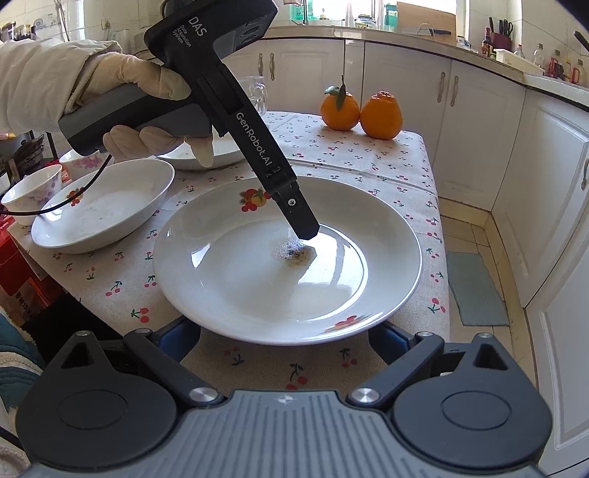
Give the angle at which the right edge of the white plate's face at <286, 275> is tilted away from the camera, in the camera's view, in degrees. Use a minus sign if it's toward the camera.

1

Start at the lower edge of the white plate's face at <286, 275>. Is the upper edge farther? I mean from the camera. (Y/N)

Y

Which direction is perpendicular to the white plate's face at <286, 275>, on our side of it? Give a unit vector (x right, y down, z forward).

[0.03, -0.74, -0.68]

